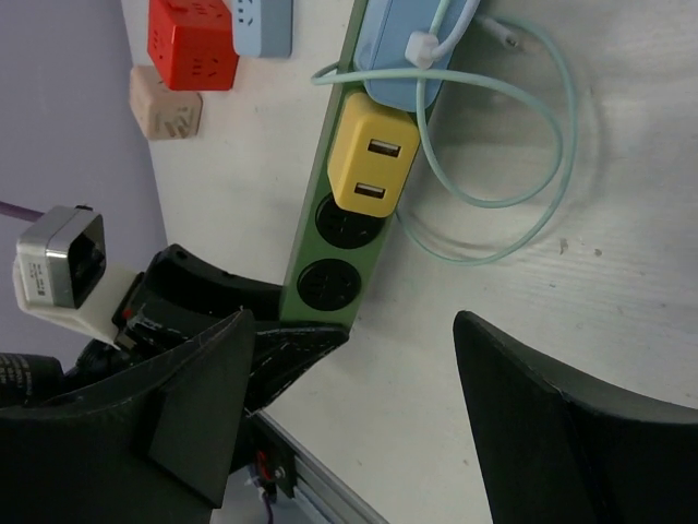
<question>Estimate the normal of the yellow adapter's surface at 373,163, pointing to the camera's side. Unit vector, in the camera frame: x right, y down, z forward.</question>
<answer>(0.07, 0.58, -0.81)</answer>
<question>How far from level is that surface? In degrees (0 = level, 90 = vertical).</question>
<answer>56 deg</answer>
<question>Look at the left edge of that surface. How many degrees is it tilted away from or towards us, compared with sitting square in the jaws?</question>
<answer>Towards by 5 deg</answer>
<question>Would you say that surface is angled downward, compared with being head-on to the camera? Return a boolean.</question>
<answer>True</answer>
